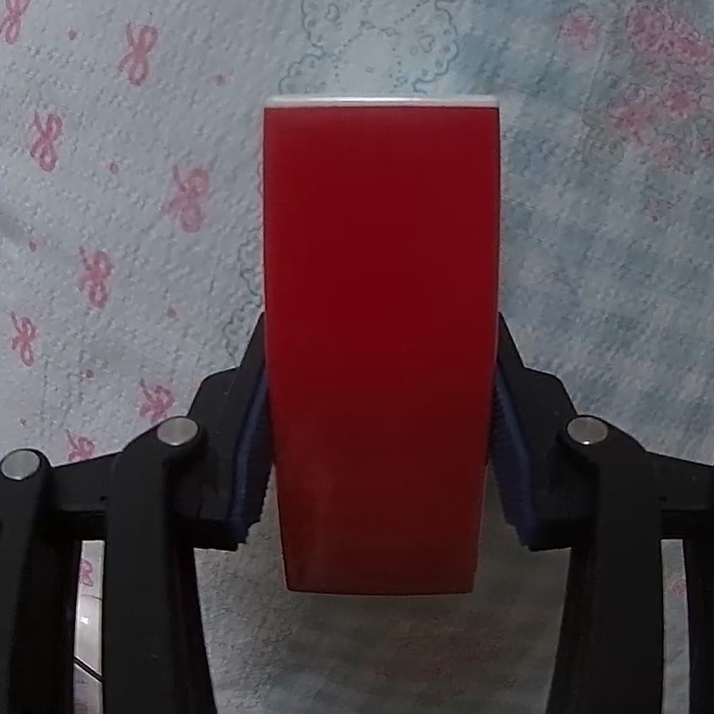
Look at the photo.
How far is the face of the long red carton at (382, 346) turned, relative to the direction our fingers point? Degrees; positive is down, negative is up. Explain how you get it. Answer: Normal (right, down, forward): [-0.10, 0.31, -0.94]
Fingers: [0.03, -0.53, 0.85]
Result: -14
